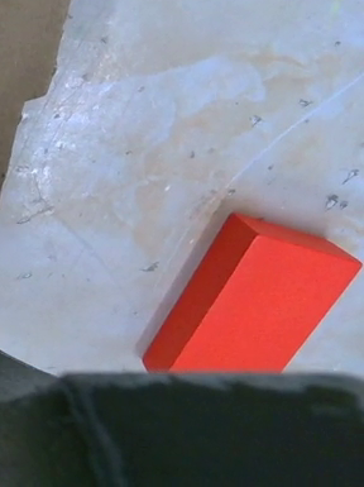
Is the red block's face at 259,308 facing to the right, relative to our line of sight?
Yep.
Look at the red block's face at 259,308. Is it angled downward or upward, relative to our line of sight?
Down.
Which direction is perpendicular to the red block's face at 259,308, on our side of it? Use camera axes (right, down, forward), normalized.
x=0.32, y=0.44, z=-0.84
